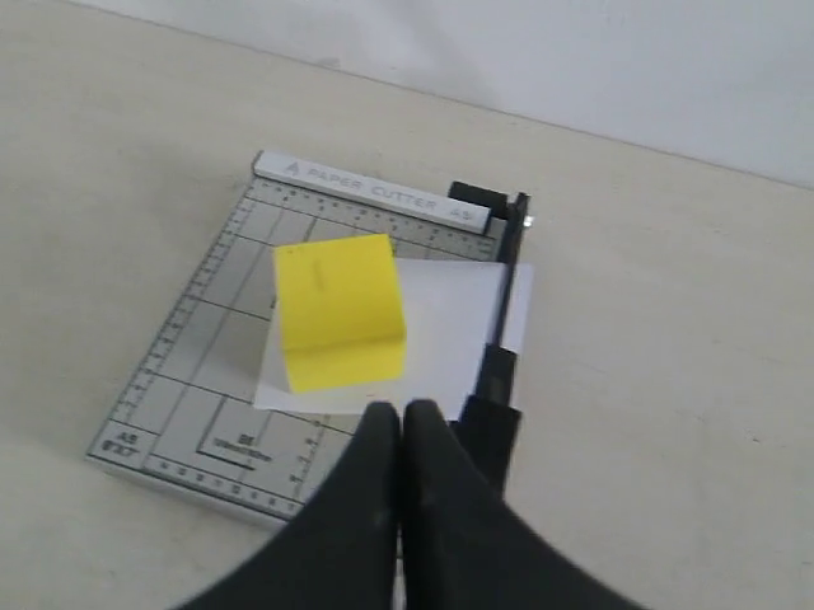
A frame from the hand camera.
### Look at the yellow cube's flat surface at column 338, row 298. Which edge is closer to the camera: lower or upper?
Lower

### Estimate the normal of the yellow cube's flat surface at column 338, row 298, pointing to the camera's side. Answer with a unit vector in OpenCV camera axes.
(0.04, -0.48, -0.87)

